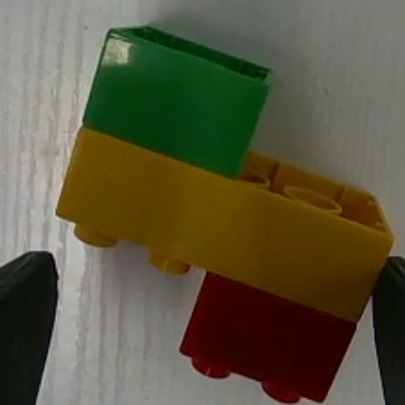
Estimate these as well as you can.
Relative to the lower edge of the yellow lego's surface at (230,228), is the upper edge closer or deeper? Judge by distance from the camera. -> Closer.
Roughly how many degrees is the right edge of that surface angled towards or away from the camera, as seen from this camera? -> Towards the camera by 1°.
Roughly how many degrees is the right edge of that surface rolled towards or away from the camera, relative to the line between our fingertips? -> 0°.
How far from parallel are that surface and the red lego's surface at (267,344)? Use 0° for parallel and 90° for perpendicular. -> 5°.
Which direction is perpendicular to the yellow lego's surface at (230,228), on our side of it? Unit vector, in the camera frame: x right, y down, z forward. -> [-0.06, 0.24, -0.97]
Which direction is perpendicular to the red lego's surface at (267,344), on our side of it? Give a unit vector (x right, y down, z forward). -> [-0.12, 0.30, -0.95]
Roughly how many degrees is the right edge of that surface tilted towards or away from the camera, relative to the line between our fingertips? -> Towards the camera by 4°.
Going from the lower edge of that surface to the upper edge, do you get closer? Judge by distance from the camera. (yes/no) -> Yes.
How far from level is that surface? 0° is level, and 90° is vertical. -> 2°.
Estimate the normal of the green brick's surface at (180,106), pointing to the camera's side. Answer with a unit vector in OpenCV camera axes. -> [-0.07, 0.23, -0.97]
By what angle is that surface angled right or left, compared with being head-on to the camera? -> Left by 6°.
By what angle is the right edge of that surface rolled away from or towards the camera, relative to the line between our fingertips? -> Towards the camera by 1°.
